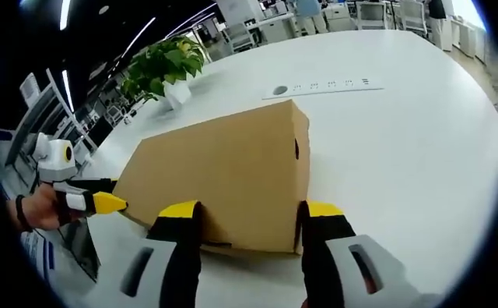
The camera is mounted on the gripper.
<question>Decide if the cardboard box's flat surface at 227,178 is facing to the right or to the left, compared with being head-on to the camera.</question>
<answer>To the left</answer>
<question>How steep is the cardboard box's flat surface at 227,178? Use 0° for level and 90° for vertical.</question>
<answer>1°</answer>
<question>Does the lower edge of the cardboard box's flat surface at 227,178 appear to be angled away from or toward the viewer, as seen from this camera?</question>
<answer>Toward the viewer</answer>
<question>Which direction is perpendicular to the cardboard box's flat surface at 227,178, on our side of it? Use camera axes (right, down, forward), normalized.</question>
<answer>(-0.37, -0.61, -0.70)</answer>
